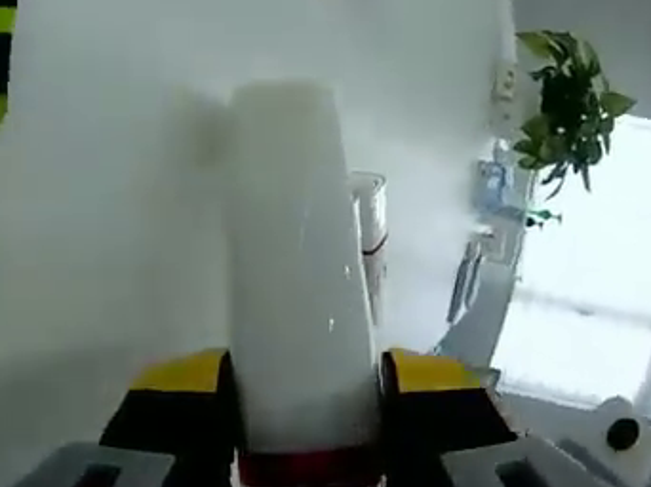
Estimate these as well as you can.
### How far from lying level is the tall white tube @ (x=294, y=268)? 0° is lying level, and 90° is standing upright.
31°.

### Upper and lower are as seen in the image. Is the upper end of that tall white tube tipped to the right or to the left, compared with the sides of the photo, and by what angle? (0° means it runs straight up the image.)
6° to the left.

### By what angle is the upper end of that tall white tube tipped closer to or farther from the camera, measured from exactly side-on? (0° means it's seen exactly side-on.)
24° farther from the camera.

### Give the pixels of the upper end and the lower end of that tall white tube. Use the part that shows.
(x=274, y=82) and (x=316, y=452)

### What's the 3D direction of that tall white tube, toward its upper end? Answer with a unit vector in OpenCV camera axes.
[-0.14, -0.92, 0.37]

